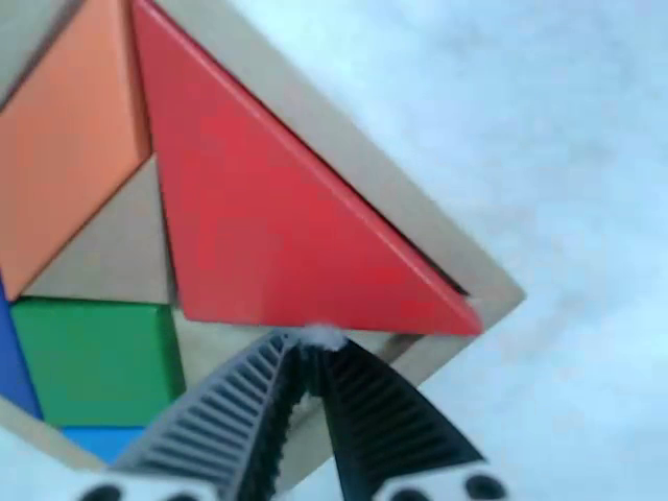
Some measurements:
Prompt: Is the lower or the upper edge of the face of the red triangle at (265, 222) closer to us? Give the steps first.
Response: Normal (right, down, forward): (-0.11, 0.40, -0.91)
Result: the upper edge

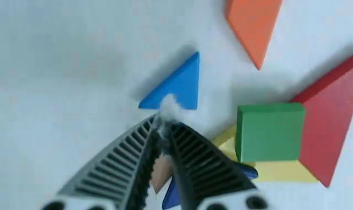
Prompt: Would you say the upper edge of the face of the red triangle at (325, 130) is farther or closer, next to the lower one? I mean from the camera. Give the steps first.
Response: Normal (right, down, forward): (0.02, 0.47, -0.88)
Result: closer

